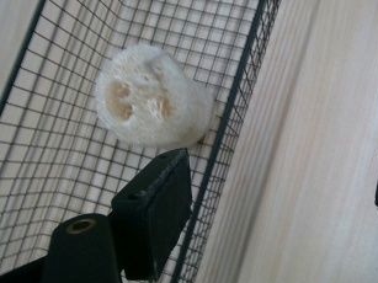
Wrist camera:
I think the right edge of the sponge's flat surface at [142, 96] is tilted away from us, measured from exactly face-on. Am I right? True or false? False
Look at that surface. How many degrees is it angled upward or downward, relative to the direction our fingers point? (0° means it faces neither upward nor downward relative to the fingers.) Up by 7 degrees
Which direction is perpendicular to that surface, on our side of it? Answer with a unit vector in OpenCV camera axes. [-0.41, 0.16, -0.90]
